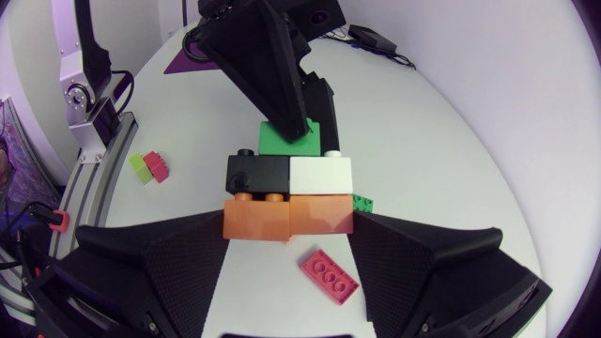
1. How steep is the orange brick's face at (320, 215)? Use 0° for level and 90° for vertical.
26 degrees.
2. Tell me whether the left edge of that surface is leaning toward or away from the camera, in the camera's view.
Toward.
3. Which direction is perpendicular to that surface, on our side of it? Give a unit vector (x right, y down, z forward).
x=0.11, y=-0.22, z=-0.97
